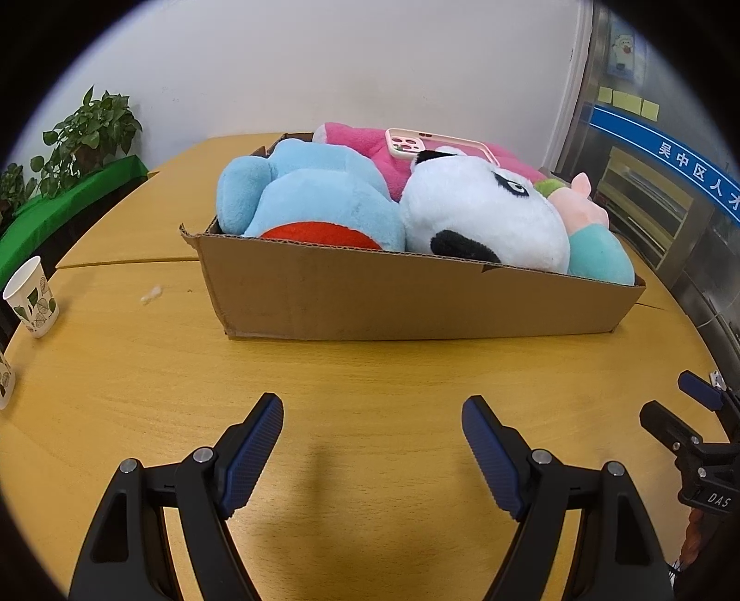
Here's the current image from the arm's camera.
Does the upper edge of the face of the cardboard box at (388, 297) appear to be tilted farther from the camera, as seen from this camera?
no
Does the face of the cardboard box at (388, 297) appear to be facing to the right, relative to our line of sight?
yes
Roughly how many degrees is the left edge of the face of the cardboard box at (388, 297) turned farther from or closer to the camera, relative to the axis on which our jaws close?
closer to the camera by 6°
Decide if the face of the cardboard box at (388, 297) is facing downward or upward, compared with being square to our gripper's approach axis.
downward
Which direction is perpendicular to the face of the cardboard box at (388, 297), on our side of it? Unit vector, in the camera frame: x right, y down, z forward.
(0.11, 0.72, -0.69)
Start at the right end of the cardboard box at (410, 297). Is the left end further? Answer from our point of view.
no
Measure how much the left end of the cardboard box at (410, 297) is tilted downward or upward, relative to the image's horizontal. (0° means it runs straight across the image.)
upward by 3°
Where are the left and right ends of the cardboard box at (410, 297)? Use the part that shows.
(174, 289) and (642, 317)
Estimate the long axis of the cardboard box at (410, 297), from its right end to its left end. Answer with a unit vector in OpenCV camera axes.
(-0.98, -0.05, -0.20)
